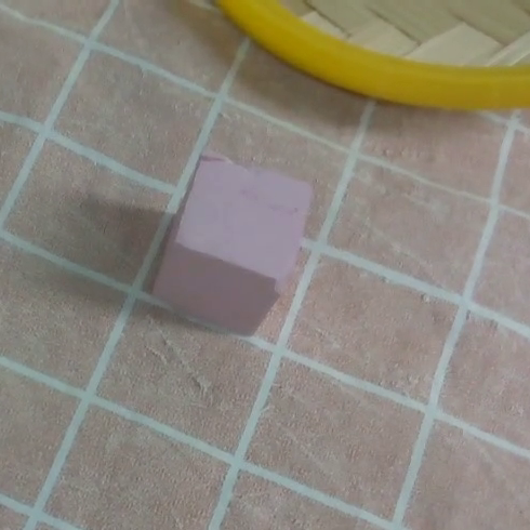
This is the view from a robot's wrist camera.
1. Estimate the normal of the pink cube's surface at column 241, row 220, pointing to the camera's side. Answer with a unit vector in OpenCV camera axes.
(0.28, -0.49, -0.82)
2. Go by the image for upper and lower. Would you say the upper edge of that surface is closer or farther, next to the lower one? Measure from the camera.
Farther
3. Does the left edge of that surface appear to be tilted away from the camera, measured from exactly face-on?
Nope
